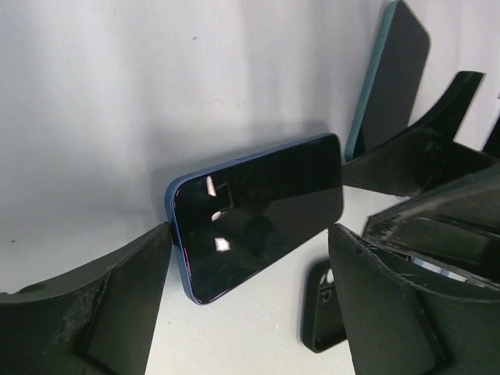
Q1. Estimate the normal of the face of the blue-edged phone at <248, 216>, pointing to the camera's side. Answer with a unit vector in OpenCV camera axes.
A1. [0.64, 0.11, -0.76]

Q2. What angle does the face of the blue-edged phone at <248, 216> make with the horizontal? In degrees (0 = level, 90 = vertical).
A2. 3°

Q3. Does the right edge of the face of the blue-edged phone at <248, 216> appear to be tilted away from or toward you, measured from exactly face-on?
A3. away

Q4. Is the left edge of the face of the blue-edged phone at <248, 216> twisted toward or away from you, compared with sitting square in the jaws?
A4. toward

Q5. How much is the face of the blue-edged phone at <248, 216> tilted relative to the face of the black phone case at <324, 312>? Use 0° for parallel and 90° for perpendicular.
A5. 3°

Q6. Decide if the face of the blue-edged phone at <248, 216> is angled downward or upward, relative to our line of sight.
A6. down

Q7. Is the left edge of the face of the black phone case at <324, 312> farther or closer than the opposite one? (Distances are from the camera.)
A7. closer

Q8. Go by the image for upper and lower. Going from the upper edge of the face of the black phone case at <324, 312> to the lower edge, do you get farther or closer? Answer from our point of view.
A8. farther

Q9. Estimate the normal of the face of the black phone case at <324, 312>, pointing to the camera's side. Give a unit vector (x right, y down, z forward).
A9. [0.60, 0.11, -0.80]

